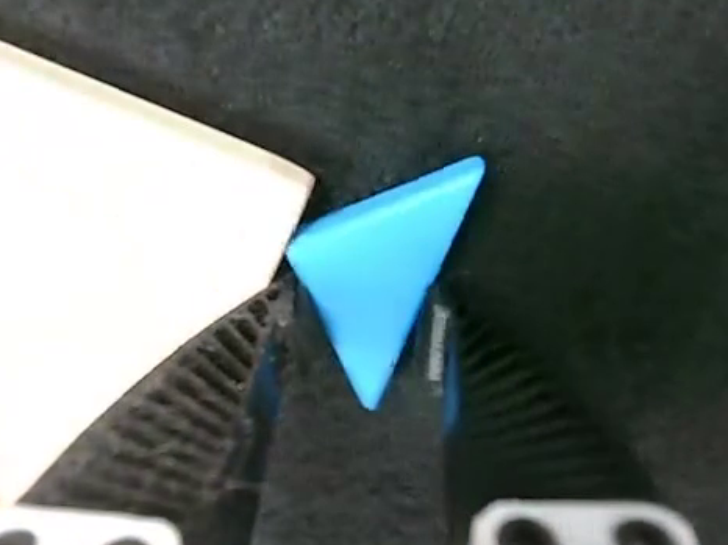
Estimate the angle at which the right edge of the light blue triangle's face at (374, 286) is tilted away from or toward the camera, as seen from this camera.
0°
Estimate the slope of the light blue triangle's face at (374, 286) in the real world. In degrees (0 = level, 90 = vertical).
2°
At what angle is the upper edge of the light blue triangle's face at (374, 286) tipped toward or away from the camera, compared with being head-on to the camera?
28° toward the camera
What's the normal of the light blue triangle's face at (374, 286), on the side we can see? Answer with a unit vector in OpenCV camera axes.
[-0.02, 0.45, -0.89]
